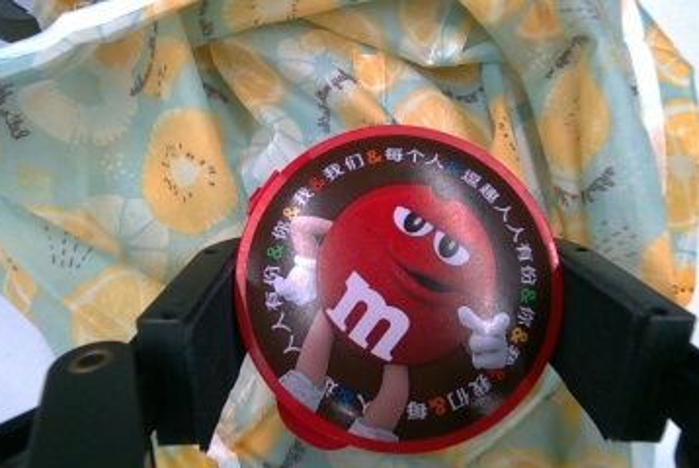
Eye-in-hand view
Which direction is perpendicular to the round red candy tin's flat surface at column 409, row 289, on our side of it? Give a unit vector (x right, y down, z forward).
[0.01, -0.08, -1.00]
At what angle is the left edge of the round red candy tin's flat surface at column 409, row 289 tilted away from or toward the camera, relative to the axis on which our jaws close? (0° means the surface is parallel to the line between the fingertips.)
0°
